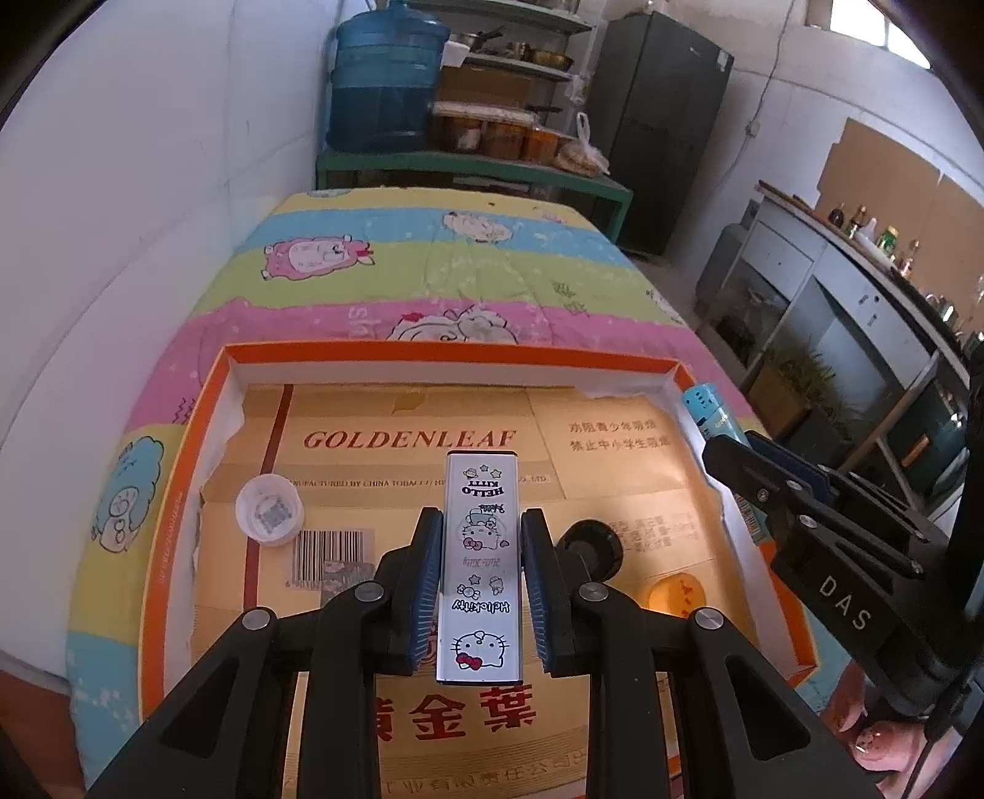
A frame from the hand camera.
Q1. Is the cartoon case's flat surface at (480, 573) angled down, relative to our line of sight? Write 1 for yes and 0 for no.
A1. 0

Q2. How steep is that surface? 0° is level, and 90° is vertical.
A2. 12 degrees

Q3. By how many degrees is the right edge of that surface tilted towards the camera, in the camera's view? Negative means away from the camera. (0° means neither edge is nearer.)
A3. 0

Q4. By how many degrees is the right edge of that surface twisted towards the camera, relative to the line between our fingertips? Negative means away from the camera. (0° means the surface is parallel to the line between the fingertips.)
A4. 0

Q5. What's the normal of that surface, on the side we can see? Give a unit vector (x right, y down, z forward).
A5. (0.03, -0.62, -0.78)

